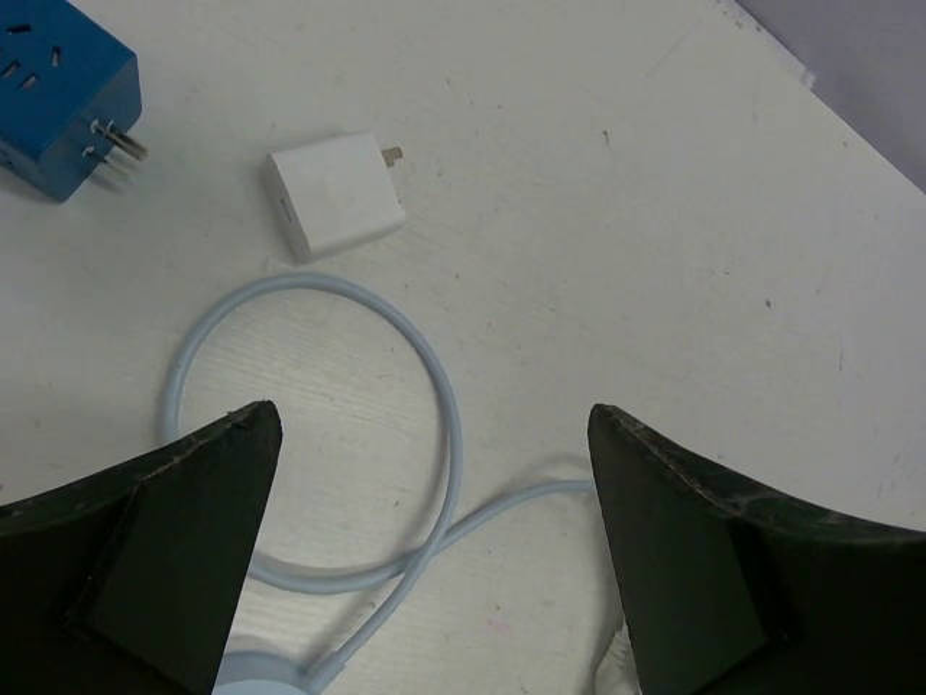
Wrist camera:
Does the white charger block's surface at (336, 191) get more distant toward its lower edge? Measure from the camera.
No
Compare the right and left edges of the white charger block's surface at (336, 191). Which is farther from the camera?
Right
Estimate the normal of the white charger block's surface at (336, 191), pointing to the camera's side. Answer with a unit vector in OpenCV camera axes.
x=0.47, y=-0.07, z=-0.88
